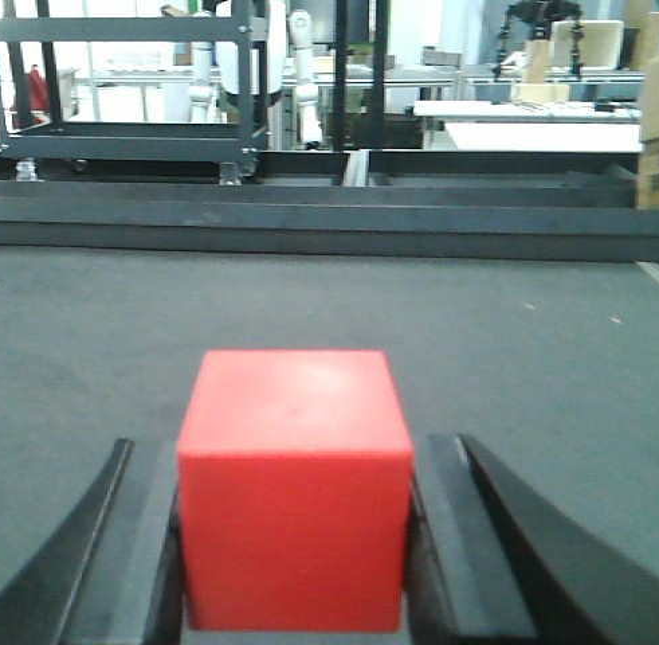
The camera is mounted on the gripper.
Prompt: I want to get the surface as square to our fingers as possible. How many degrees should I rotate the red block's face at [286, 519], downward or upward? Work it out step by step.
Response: Normal (right, down, forward): (0.05, 0.43, -0.90)
Fingers: (-0.07, -0.39, 0.92)
Result: turn it 3 degrees up

